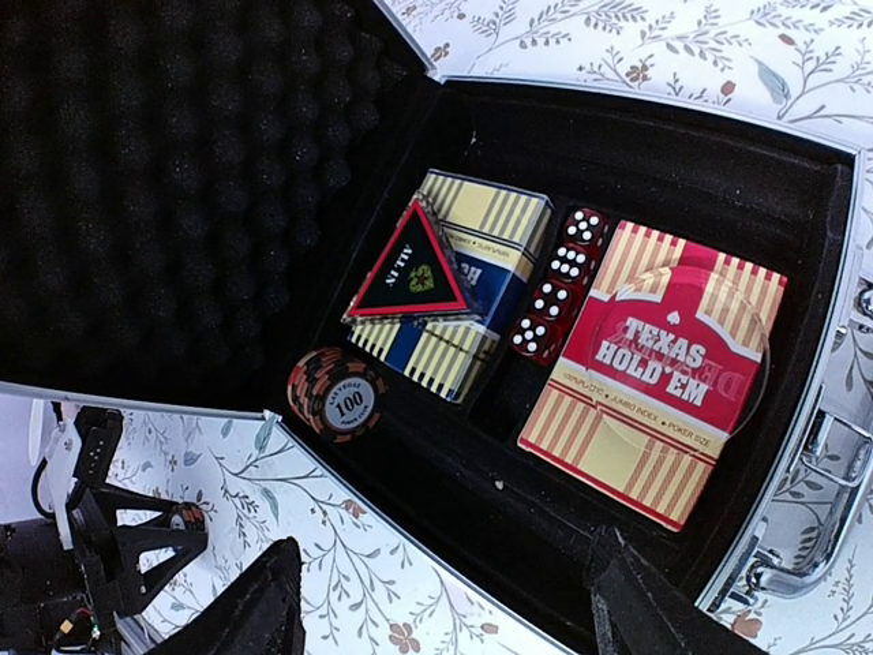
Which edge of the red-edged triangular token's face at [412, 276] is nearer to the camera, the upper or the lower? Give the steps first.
Normal (right, down, forward): (-0.52, -0.25, -0.82)
Result: Lower.
